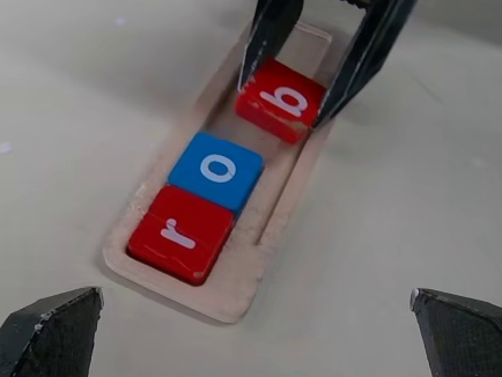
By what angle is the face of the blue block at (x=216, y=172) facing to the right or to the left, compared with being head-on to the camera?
Right by 7°
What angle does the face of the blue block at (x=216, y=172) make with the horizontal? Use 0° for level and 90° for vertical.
1°
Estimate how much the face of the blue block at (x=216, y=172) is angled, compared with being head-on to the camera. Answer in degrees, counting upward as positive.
37
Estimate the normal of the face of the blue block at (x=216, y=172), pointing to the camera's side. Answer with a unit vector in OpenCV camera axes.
[0.16, -0.57, -0.80]
